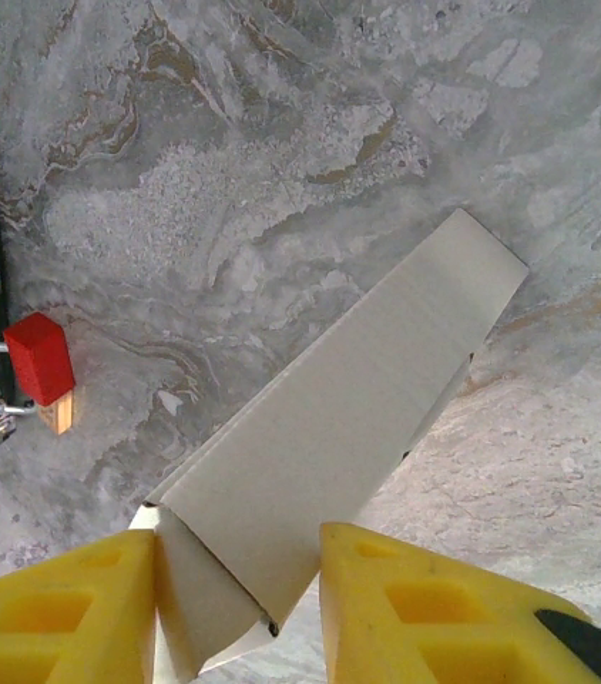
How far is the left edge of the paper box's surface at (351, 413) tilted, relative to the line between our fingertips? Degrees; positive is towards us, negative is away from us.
21
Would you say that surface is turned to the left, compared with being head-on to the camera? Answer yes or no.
no
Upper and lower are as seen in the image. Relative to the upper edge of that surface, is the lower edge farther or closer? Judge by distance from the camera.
closer
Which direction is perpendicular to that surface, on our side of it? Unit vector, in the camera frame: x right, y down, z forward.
(0.44, -0.47, -0.77)
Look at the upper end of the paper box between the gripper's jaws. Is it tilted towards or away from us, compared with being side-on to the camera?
away from us
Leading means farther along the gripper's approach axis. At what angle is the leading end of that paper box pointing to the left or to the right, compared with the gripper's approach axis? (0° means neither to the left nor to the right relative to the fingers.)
to the right by 40°
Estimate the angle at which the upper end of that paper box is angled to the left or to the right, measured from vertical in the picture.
to the right by 39°
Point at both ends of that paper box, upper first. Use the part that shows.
(491, 230) and (140, 665)
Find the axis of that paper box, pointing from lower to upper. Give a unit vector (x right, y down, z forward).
(0.54, -0.55, 0.63)
